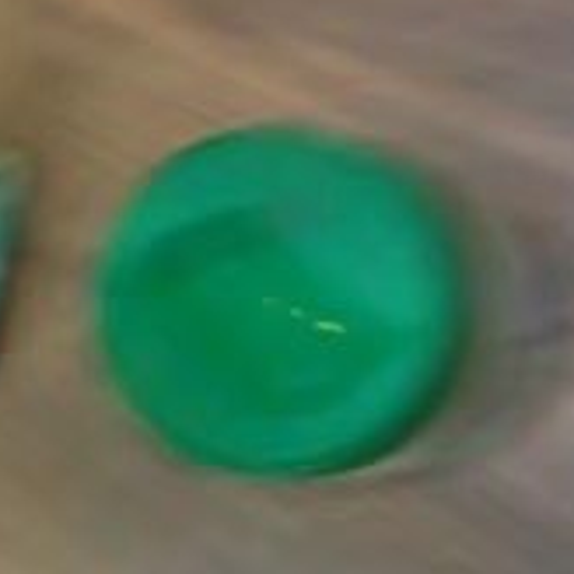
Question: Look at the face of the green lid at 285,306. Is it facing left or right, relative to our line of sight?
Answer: Left

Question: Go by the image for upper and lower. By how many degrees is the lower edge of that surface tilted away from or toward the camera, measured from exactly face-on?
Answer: 7 degrees toward the camera

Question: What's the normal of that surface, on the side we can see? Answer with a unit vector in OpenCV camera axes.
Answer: (-0.35, -0.13, -0.93)

